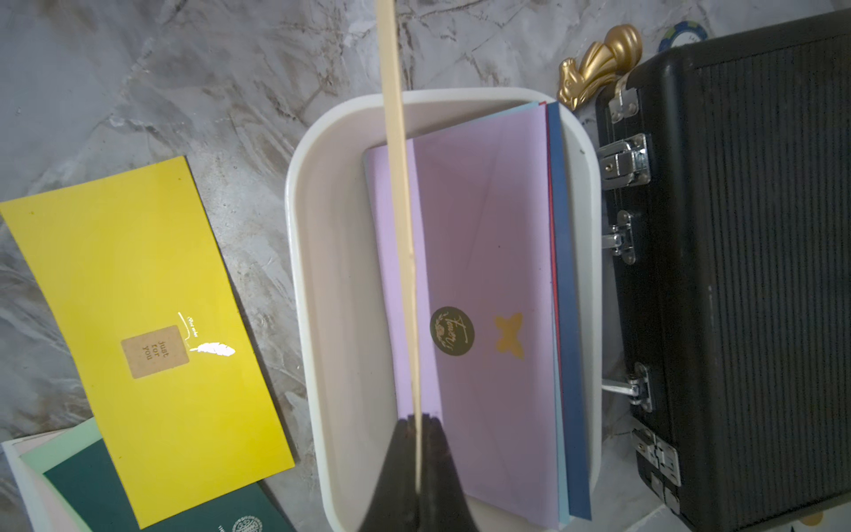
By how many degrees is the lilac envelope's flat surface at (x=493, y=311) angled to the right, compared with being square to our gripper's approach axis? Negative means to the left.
-27
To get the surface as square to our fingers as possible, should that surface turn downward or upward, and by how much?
Turn it down by 15 degrees
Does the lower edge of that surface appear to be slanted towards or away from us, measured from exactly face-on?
Away
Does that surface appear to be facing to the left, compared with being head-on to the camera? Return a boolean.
True
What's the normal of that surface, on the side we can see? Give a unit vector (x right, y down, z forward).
(-0.43, 0.18, -0.88)
